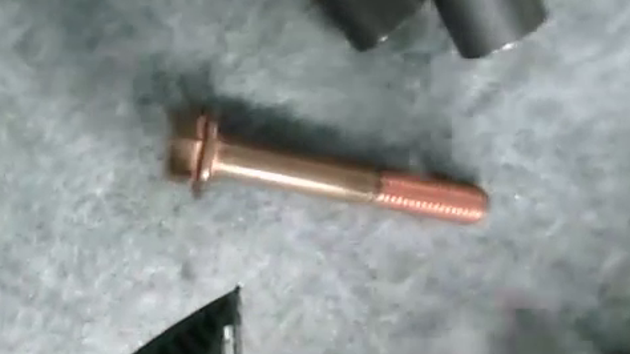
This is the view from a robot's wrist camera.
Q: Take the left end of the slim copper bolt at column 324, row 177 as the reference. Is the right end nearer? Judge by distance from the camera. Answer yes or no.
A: No.
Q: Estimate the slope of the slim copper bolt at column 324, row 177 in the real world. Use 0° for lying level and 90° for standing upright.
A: 1°.
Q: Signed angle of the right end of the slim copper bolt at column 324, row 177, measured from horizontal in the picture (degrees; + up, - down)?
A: -11
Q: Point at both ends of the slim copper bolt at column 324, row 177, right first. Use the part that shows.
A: column 487, row 209 and column 169, row 147
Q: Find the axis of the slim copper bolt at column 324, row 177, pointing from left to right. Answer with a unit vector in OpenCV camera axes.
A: x=0.95, y=0.19, z=0.24
